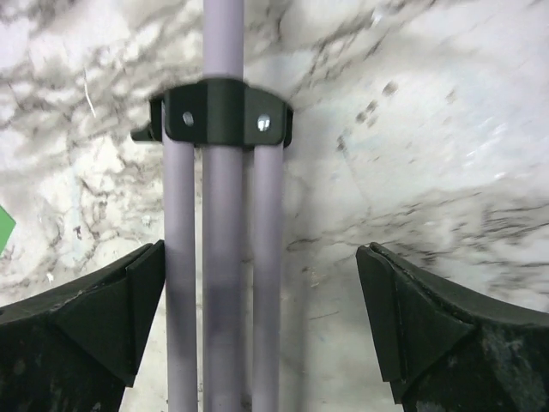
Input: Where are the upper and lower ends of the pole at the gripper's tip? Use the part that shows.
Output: (268, 145) and (266, 411)
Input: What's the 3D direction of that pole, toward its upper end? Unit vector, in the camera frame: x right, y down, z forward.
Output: [0.01, -1.00, -0.07]
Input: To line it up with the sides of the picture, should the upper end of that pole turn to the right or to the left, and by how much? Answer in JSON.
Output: {"turn": "none", "degrees": 0}
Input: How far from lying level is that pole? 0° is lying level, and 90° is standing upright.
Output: 2°
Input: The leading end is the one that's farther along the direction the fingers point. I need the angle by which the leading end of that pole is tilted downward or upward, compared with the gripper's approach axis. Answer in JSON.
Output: {"direction": "up", "degrees": 45}
